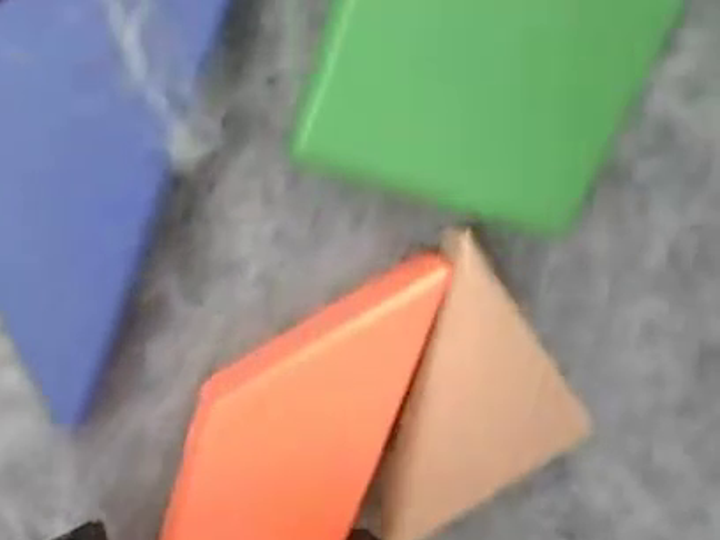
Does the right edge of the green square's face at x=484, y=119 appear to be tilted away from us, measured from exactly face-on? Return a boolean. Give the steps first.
Normal (right, down, forward): (0.27, 0.27, -0.92)
Result: true

